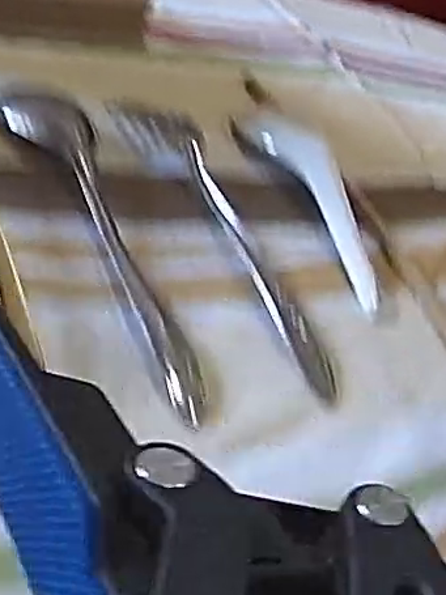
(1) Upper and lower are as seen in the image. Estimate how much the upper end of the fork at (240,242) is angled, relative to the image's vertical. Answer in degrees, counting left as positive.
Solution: 33
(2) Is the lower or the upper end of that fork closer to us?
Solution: lower
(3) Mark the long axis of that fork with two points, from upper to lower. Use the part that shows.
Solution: (132,88) and (336,402)
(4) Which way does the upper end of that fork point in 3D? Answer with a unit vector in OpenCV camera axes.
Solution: (-0.47, -0.73, 0.50)
